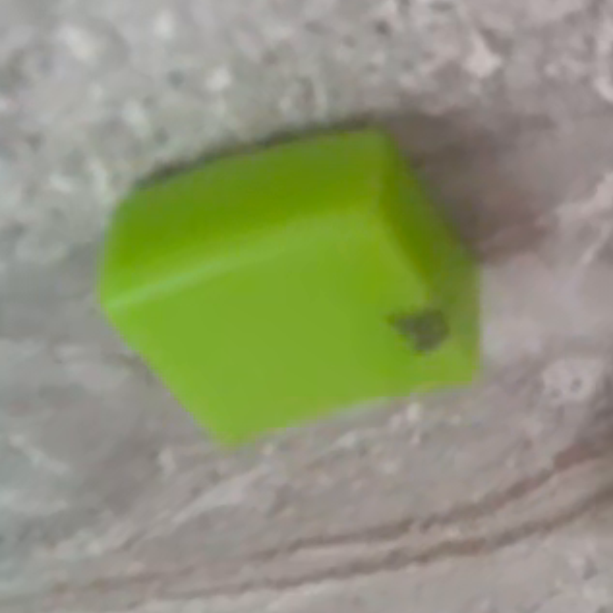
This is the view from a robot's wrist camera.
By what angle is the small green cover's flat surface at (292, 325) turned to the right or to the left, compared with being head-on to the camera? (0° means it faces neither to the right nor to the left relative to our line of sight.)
7° left
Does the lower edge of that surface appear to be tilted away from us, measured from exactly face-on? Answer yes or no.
yes
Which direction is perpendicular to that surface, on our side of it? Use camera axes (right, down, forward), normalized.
x=-0.07, y=0.79, z=-0.60
